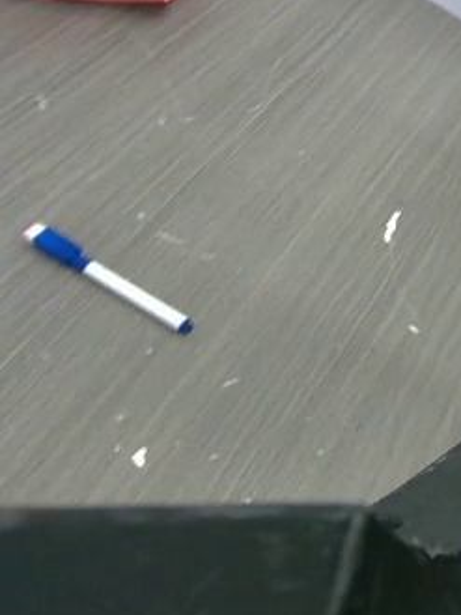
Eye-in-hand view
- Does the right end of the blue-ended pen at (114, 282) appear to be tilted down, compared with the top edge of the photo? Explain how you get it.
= Ends: right (191, 330); left (28, 228)
Result: Yep
